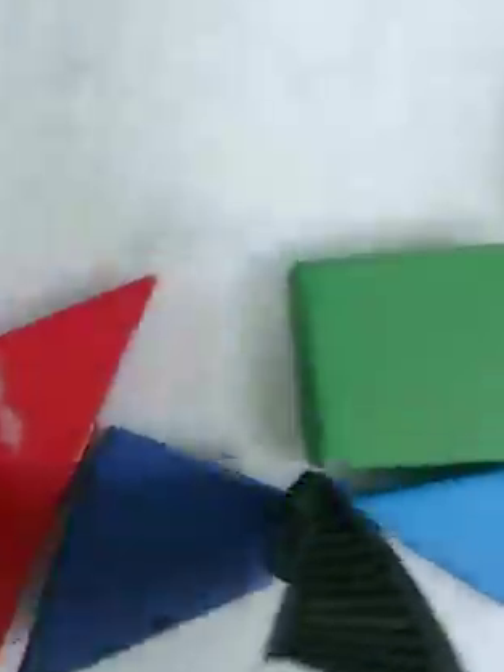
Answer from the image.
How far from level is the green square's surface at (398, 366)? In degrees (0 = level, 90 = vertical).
1°
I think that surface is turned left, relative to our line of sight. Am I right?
no
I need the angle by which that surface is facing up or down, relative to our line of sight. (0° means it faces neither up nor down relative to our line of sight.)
1° up
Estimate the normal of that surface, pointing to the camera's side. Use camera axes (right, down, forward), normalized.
[0.23, -0.05, -0.97]
